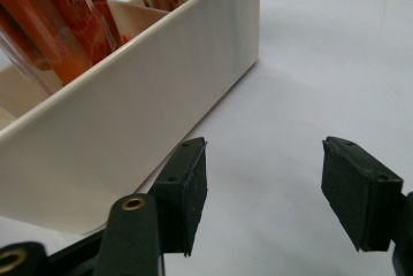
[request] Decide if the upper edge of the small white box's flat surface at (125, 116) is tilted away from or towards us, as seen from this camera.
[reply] towards
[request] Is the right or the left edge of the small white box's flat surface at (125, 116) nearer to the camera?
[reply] left
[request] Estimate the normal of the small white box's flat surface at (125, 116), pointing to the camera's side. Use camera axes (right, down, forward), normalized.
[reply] x=0.78, y=0.43, z=-0.45
